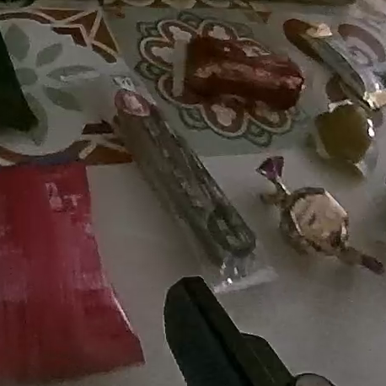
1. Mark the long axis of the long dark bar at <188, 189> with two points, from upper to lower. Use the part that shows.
<114, 92> and <257, 288>
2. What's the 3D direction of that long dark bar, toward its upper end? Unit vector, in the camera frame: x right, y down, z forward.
(-0.55, -0.74, 0.39)
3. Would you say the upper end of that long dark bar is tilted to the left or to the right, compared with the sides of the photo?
Left.
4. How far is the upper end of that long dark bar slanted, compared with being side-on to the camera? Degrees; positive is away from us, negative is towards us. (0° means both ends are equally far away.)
25
